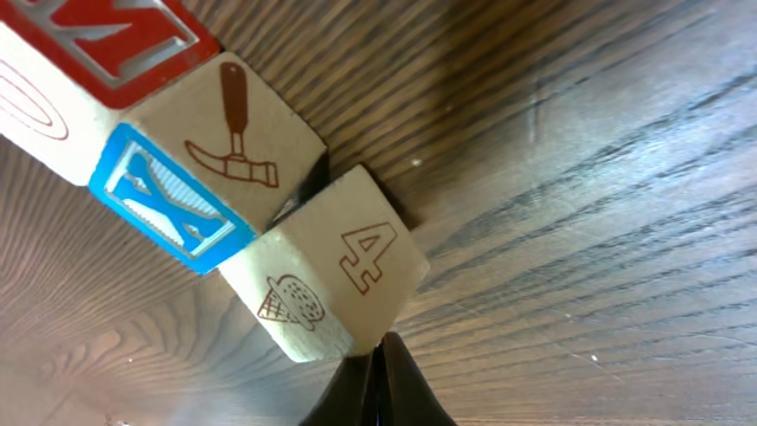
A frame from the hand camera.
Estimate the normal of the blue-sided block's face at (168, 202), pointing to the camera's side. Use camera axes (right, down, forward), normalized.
x=-0.22, y=0.57, z=-0.79
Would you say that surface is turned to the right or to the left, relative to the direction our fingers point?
Left.
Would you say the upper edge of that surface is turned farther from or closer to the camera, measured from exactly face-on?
Closer.
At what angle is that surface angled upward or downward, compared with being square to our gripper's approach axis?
Down by 11 deg.
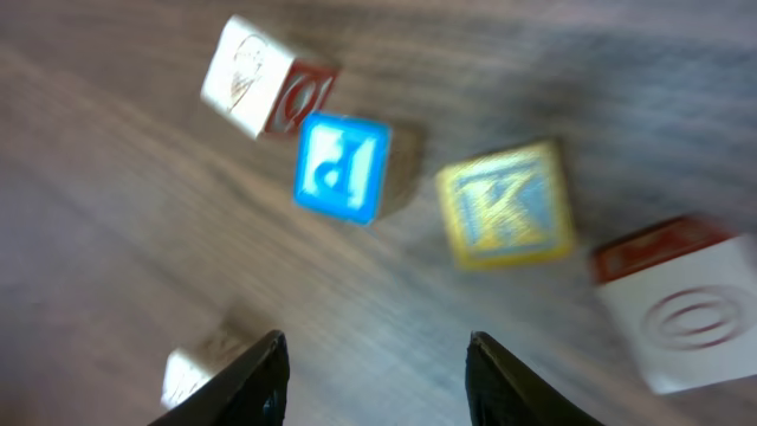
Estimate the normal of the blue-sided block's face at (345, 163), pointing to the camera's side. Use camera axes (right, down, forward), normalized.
x=-0.40, y=0.16, z=-0.90
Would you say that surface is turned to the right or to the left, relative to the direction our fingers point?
Left.
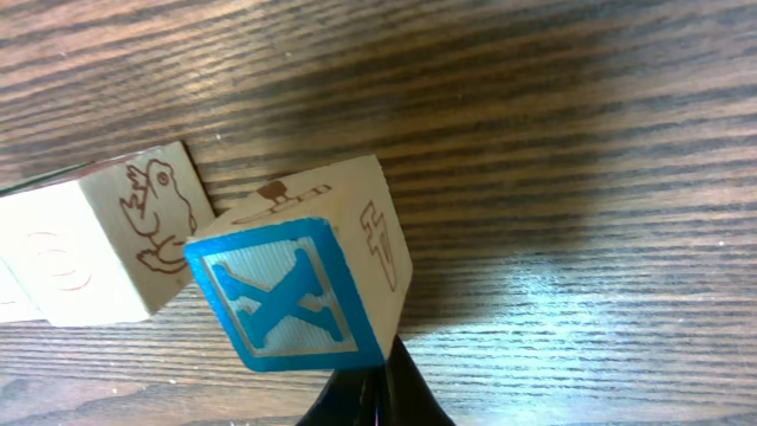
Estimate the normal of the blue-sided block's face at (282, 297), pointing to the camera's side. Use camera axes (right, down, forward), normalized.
x=-0.20, y=0.40, z=-0.89
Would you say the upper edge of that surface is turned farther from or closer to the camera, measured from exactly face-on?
Closer.
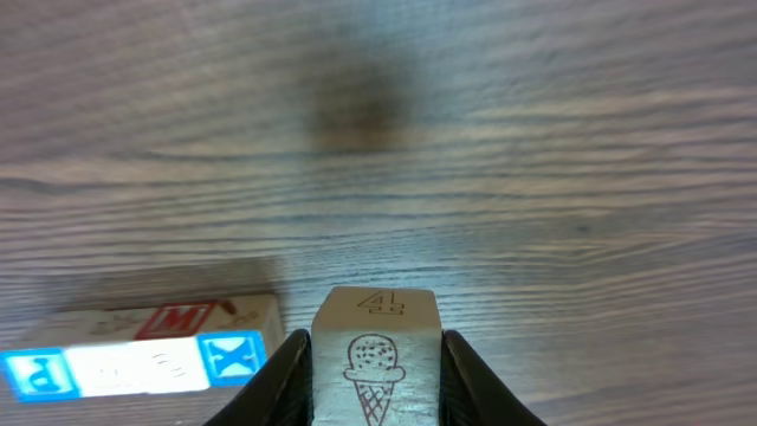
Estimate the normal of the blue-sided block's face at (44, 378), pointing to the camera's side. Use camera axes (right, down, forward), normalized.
x=0.04, y=0.35, z=-0.94
